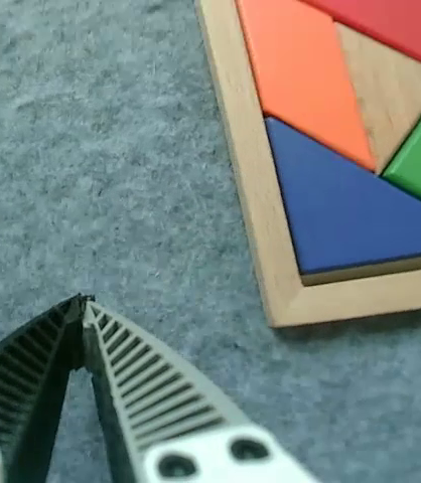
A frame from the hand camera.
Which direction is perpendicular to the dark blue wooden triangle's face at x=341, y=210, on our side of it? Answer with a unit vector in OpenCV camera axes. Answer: [0.10, -0.13, -0.99]
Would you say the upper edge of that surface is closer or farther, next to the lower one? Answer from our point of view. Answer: Farther.
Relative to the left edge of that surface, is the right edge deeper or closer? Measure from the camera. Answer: Deeper.
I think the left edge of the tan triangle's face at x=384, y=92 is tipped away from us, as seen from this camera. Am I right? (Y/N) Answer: N
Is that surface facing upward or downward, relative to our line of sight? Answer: Up.
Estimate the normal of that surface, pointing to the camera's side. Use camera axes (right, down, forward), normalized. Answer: [0.11, -0.15, -0.98]
